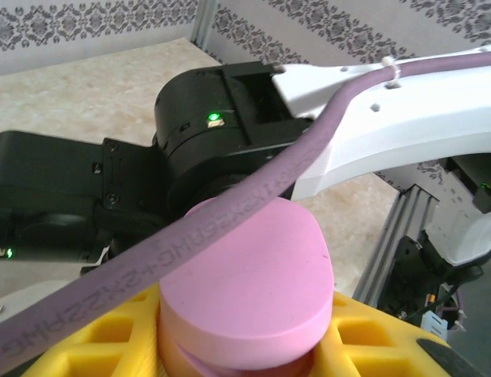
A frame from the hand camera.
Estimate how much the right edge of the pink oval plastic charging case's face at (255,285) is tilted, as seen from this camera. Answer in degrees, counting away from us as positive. 4
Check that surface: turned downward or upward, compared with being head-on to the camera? Up
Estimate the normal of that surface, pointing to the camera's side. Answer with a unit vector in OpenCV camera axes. x=0.04, y=-0.79, z=-0.62
